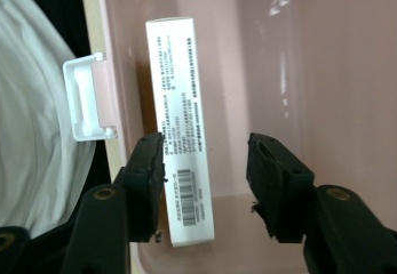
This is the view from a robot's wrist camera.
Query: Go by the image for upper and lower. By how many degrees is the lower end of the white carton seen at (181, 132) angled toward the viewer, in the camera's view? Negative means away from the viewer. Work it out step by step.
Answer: Ends: lower (193, 244); upper (168, 18)
Axis, upper to lower (right, down, forward): (0.10, 0.99, 0.10)
Result: -5
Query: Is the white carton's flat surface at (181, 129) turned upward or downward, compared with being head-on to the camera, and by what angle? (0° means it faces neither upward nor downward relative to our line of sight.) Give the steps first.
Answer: Normal (right, down, forward): (0.04, 0.10, -0.99)
Result: down by 4°
